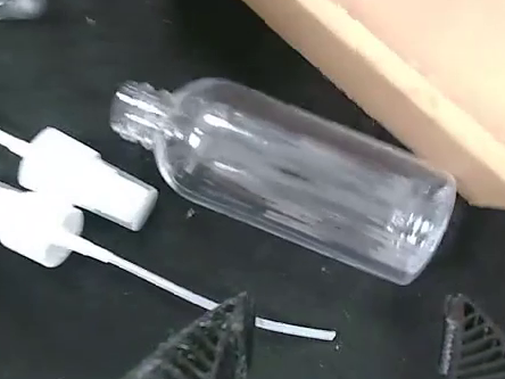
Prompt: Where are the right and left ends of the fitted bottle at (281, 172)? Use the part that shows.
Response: (439, 241) and (114, 99)

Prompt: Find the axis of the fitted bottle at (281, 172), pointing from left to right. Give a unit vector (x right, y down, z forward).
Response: x=0.92, y=0.39, z=-0.07

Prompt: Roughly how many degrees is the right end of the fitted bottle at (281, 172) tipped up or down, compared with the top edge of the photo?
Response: down by 24 deg

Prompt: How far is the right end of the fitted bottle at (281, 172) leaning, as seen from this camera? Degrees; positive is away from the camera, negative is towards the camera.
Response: -2

